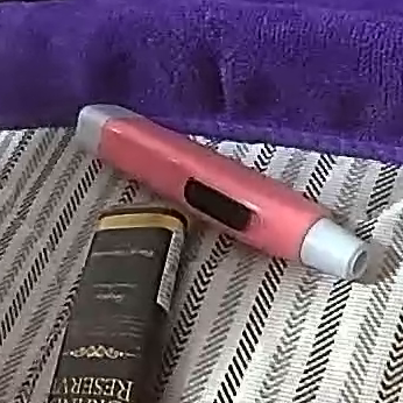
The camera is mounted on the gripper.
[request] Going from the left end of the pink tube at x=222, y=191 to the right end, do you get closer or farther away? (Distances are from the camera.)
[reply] Closer
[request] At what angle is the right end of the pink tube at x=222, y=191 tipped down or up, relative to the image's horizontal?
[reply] Down by 28 deg
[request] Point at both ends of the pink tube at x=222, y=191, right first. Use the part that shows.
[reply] x=365, y=269 and x=80, y=114
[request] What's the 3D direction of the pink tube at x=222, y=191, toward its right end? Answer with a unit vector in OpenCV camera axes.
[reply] x=0.72, y=0.40, z=-0.57
